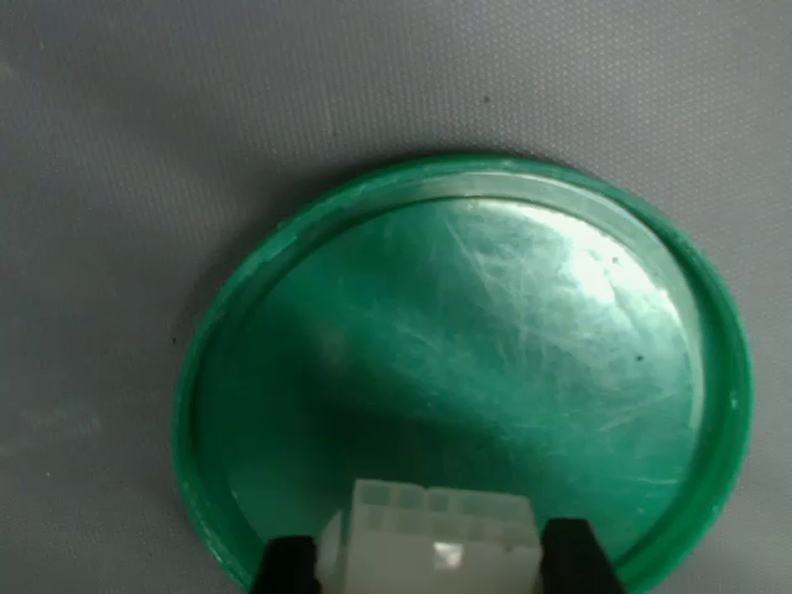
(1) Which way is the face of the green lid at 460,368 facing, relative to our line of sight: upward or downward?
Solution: Down
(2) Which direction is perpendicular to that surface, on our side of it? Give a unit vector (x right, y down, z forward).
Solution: (0.04, 0.36, -0.93)
